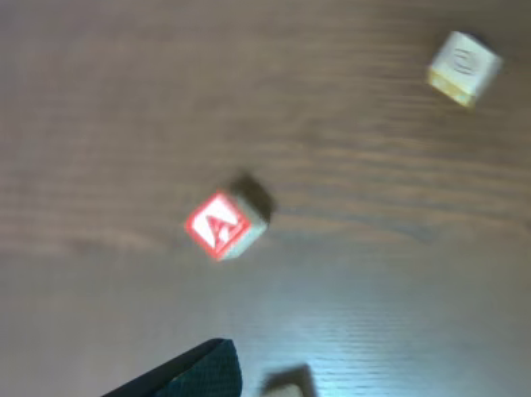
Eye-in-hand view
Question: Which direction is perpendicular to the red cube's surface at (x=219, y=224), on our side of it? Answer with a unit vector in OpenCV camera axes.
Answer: x=-0.36, y=-0.05, z=-0.93

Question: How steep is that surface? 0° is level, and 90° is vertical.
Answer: 3°.

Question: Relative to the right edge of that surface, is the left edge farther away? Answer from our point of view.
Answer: Yes.

